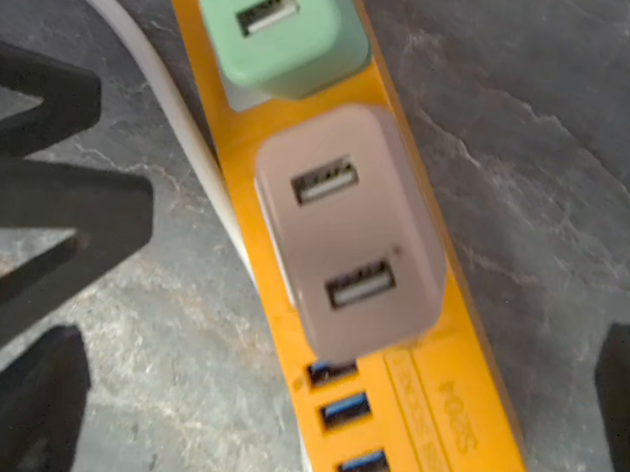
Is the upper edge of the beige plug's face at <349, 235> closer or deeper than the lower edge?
Closer
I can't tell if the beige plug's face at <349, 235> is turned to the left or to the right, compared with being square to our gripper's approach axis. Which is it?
Left
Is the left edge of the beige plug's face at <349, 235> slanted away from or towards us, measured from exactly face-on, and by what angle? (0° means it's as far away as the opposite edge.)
Away by 6 degrees
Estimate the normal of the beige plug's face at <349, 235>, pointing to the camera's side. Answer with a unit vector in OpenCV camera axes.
[-0.15, 0.18, -0.97]
